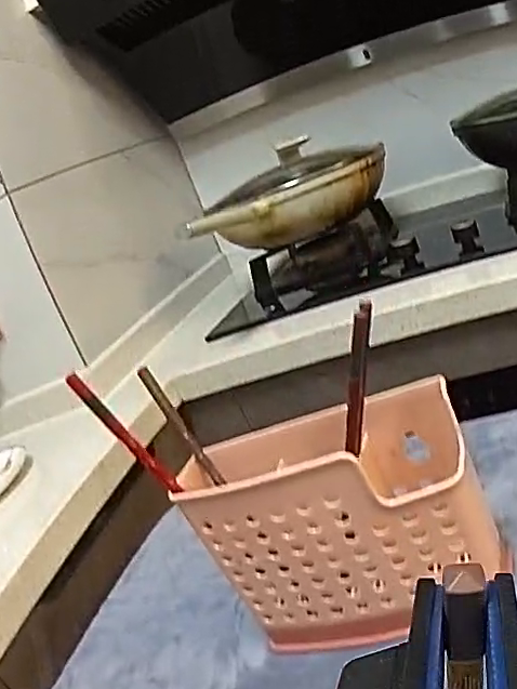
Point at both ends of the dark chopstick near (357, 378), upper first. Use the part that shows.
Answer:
(362, 300) and (353, 455)
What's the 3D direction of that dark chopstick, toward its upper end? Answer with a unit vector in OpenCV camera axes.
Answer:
x=-0.01, y=-0.93, z=-0.37
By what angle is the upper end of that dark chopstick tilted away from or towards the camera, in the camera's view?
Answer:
towards by 25°
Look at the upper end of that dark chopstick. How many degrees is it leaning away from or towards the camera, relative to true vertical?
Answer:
towards by 6°
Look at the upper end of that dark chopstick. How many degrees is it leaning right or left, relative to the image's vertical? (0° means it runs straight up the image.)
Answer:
right by 4°
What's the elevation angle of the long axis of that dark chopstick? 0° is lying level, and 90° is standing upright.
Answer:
65°
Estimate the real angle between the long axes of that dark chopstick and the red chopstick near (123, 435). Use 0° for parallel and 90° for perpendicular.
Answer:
41°
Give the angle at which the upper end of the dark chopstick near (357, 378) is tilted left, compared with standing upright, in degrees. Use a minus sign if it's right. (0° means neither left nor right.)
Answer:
-25
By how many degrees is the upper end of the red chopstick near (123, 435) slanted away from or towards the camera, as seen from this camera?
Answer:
towards by 7°
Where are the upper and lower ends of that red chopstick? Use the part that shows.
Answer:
(68, 375) and (180, 493)
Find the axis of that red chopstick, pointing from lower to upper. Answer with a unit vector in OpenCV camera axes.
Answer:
x=-0.65, y=-0.74, z=-0.17
